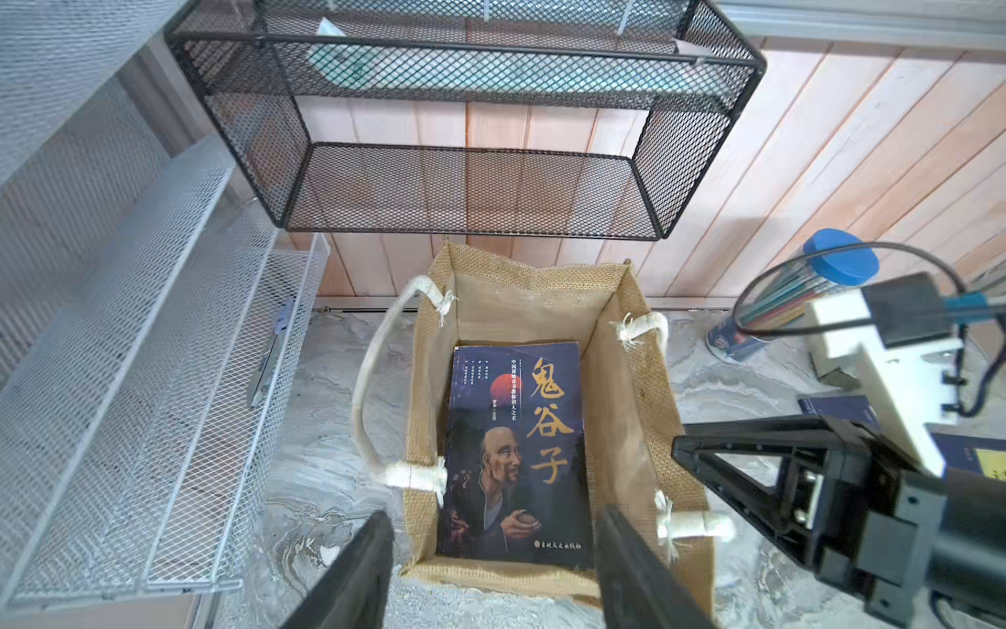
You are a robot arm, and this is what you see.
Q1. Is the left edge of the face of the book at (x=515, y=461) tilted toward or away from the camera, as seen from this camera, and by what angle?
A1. 0 deg

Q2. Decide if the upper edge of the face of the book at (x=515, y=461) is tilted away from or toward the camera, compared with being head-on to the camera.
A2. away

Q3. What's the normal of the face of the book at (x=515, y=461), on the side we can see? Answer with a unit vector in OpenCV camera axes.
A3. [-0.03, -0.54, -0.84]

